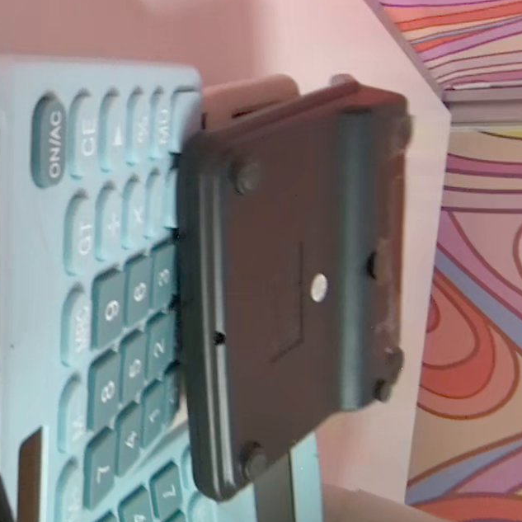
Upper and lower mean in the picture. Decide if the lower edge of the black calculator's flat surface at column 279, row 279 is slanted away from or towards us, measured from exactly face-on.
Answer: Away
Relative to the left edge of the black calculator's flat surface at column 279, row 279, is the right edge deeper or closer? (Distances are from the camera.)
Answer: Deeper
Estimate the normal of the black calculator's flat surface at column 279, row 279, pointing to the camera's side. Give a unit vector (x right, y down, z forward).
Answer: x=0.84, y=0.18, z=-0.51
